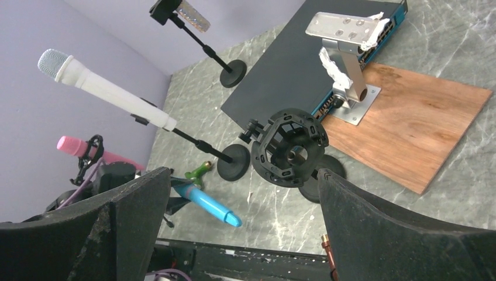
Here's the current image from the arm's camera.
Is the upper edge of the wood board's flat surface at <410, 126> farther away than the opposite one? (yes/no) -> yes
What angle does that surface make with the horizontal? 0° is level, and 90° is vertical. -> 1 degree
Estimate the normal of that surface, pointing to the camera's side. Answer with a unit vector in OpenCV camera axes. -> [-0.57, -0.38, -0.73]
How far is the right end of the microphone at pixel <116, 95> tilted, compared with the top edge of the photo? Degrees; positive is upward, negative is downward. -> -27
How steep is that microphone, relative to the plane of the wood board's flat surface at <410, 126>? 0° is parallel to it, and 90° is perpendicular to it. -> 76 degrees
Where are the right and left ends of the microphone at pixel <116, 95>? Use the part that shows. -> <175, 126> and <40, 56>
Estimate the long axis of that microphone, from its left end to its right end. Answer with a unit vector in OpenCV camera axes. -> [0.72, 0.42, 0.55]
